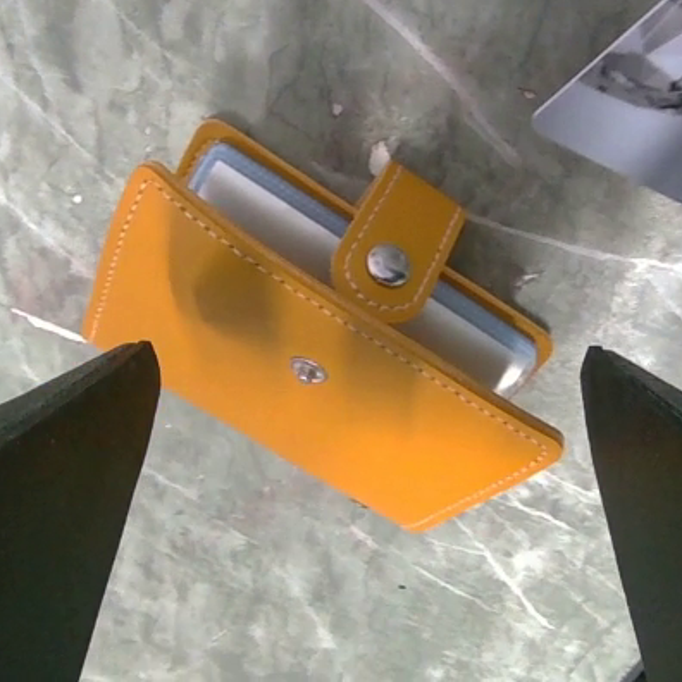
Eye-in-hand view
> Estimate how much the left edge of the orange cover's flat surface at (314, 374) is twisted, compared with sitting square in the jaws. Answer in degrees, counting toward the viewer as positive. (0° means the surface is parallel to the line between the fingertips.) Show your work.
Normal (right, down, forward): [-0.38, 0.70, -0.60]
Line between the fingertips: [1.00, 0.01, -0.08]
Result: -19
